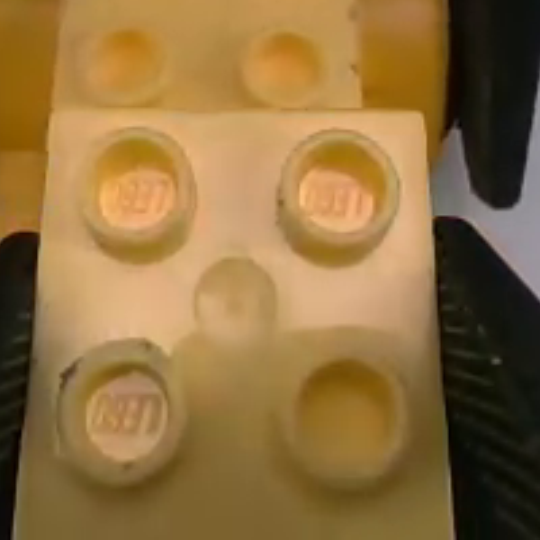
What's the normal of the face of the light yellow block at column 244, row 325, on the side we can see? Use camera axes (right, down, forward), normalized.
(0.00, -0.17, -0.98)
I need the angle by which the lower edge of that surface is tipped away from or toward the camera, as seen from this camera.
7° toward
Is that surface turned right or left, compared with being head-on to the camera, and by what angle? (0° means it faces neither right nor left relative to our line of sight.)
1° left
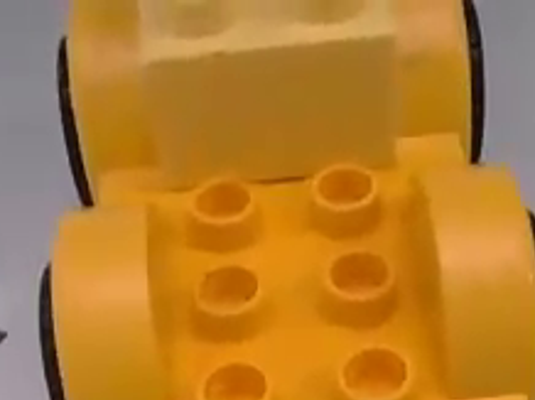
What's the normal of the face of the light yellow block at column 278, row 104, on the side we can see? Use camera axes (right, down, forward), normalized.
(0.04, 0.56, -0.83)
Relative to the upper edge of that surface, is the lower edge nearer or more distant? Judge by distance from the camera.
more distant
